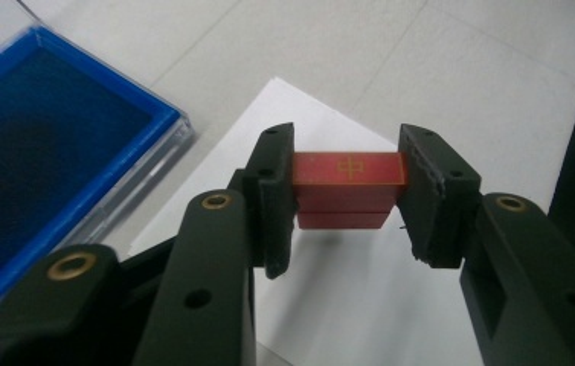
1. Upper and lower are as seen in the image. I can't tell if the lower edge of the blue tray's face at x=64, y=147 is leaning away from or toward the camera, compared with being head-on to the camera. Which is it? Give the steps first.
Normal (right, down, forward): (-0.01, -0.38, -0.93)
Result: Toward the camera
